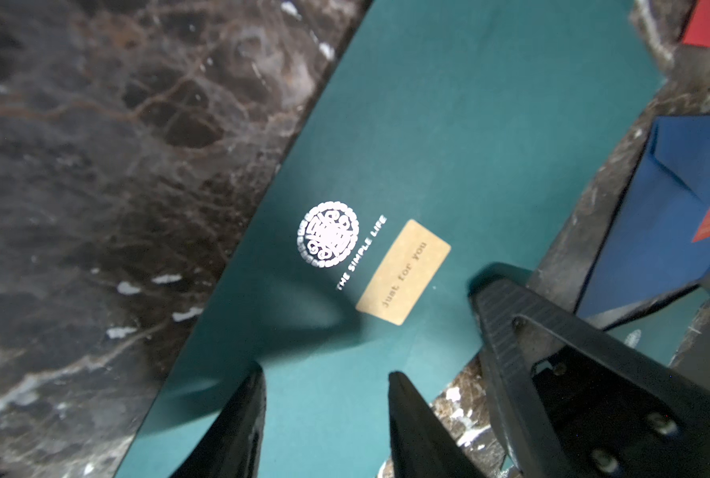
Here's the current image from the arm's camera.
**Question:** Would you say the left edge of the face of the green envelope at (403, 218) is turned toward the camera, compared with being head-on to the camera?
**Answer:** yes

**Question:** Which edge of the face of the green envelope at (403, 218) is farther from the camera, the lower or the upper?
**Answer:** the lower edge

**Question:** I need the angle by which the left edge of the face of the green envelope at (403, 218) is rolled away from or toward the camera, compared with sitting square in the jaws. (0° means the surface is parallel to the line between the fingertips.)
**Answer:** 18 deg toward the camera

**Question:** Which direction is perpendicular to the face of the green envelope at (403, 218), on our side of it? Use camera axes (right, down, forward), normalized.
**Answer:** [0.41, 0.38, -0.83]

